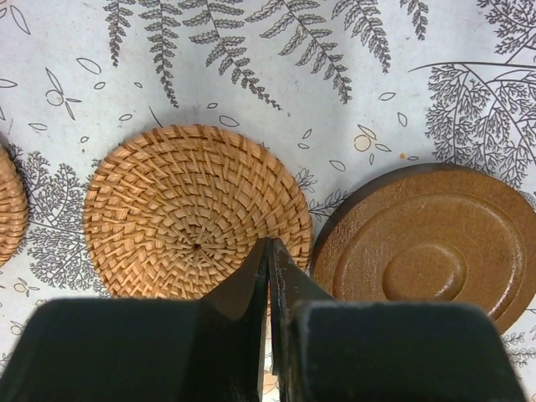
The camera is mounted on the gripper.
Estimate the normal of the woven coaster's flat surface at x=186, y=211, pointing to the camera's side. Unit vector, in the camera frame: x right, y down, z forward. [0.01, 0.31, -0.95]
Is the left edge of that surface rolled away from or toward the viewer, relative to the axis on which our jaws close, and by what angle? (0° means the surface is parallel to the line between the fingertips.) 1° toward.
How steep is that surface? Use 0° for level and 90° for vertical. 1°.
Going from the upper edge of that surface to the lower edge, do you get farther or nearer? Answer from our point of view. Farther.
